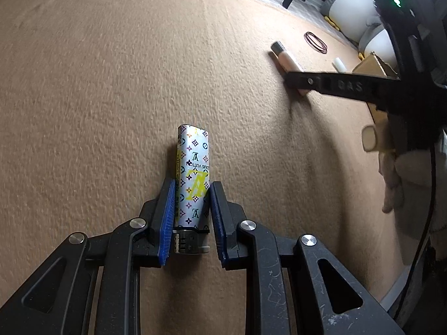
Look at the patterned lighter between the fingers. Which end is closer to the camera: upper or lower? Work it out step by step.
Ends: upper (x=191, y=124); lower (x=192, y=253)
Axis, lower to upper (right, down, forward): x=-0.07, y=-0.94, z=0.34
Result: the lower end
